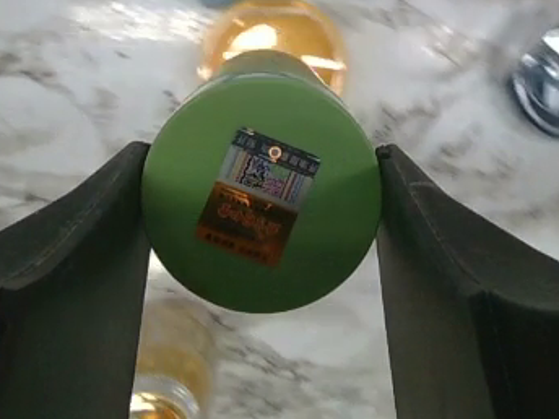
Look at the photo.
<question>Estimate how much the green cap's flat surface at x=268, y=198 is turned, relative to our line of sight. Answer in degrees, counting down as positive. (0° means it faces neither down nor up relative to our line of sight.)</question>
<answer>16</answer>
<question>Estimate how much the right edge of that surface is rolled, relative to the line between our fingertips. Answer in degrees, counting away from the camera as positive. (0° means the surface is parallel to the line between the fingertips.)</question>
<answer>4</answer>
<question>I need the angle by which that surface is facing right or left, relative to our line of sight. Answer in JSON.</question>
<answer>{"direction": "right", "degrees": 2}</answer>
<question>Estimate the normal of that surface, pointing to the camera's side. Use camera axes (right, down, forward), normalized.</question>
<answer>[0.04, 0.29, -0.95]</answer>
